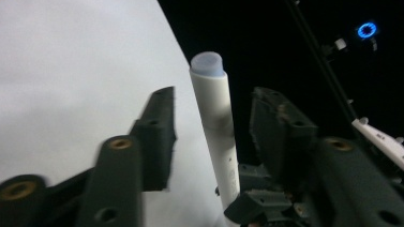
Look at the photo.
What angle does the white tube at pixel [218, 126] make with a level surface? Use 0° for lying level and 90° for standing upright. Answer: 23°
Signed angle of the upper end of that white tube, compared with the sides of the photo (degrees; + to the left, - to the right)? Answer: 11
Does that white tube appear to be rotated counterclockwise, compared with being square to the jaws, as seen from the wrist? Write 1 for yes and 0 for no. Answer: 1
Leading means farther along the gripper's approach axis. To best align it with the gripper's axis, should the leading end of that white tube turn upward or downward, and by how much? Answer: Turn it 67° upward
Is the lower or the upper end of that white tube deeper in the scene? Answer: The lower end
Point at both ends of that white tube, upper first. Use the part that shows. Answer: [203, 52] and [233, 208]
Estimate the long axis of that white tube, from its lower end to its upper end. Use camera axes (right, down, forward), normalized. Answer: x=-0.17, y=-0.71, z=-0.69
